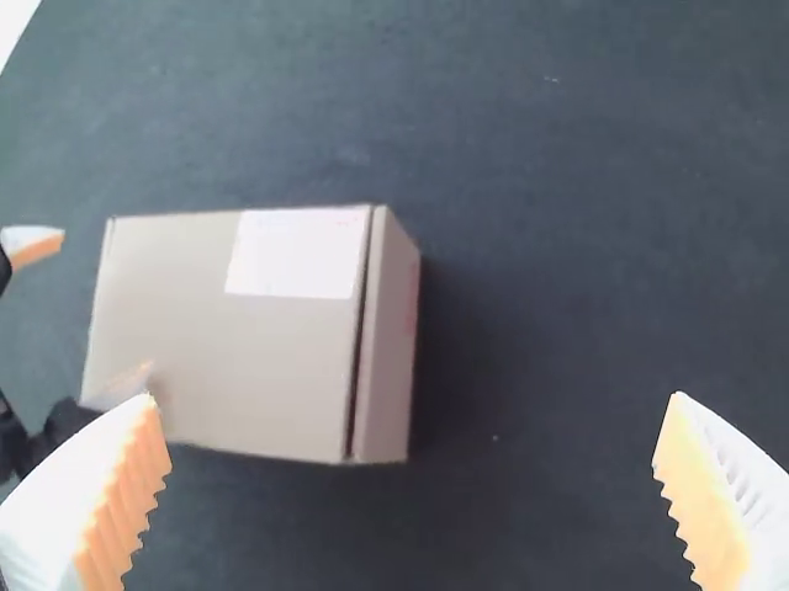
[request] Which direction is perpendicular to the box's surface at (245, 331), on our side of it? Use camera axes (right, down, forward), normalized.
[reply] [-0.27, -0.25, -0.93]
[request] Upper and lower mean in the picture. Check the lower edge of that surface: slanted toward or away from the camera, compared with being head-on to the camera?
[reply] toward the camera
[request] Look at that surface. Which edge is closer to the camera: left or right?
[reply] the right edge
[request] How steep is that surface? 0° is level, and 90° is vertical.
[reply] 2 degrees
